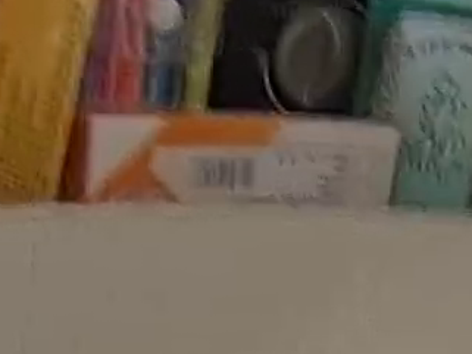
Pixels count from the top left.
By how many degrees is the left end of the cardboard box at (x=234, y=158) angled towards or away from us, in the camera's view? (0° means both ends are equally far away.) 35 degrees towards
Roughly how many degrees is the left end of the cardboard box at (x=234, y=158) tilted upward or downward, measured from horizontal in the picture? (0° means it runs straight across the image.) 2 degrees up
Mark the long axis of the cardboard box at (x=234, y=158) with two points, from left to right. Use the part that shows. (x=70, y=156) and (x=397, y=166)
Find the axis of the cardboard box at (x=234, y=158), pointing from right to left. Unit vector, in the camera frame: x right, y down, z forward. x=-0.83, y=-0.02, z=-0.56
